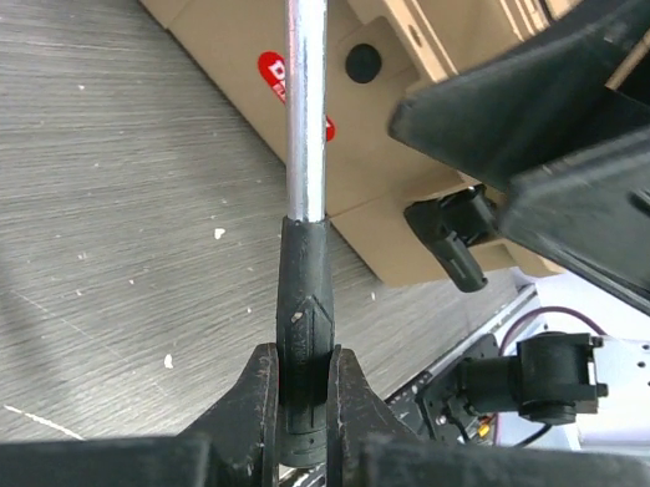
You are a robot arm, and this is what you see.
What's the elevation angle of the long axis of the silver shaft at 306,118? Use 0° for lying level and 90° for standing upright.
27°.

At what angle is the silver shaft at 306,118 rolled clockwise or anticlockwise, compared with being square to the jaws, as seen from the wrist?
0°.

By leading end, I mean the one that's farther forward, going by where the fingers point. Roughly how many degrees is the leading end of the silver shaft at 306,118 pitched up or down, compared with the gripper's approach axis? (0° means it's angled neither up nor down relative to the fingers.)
Up by 62°.

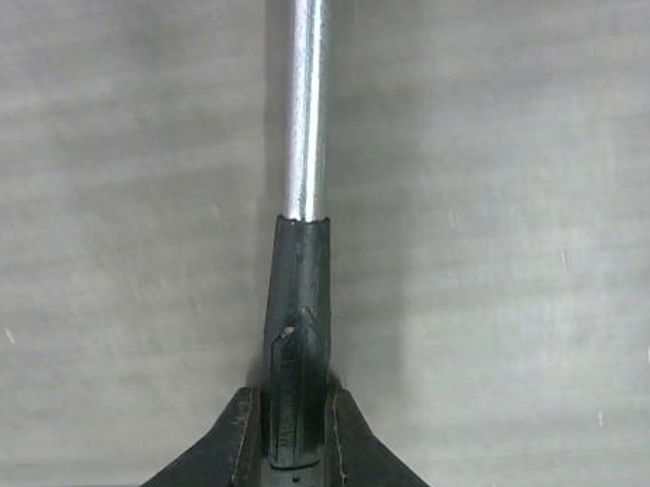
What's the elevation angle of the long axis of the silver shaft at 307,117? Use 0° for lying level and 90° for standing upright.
10°.

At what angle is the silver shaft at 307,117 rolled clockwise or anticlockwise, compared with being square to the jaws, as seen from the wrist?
Clockwise by 2°.

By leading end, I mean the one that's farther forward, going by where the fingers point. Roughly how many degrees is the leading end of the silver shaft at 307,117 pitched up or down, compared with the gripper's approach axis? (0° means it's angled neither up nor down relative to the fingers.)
Up by 52°.

